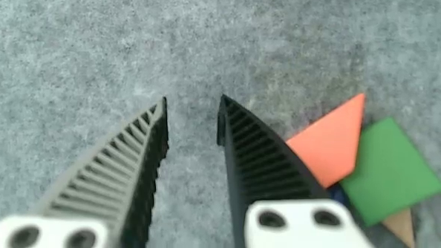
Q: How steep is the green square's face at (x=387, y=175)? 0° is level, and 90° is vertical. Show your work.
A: Normal (right, down, forward): x=-0.27, y=-0.17, z=-0.95
Up: x=0.06, y=0.03, z=-1.00
Result: 22 degrees
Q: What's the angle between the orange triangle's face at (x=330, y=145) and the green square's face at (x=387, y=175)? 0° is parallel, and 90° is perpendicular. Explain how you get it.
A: Normal (right, down, forward): x=-0.37, y=-0.17, z=-0.91
Other normal: x=-0.27, y=-0.17, z=-0.95
Result: 6 degrees
